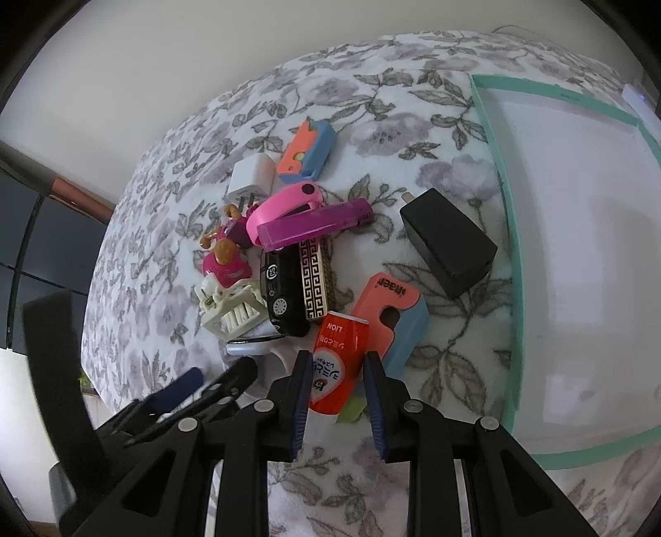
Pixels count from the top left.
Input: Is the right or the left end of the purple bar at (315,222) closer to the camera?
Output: left
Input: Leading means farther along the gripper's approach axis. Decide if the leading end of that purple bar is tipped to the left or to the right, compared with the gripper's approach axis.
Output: right
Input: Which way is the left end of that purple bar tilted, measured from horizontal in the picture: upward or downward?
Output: down
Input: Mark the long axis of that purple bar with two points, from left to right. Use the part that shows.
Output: (259,240) and (371,207)
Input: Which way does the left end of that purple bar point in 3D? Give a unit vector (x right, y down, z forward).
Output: x=-0.89, y=0.32, z=-0.33
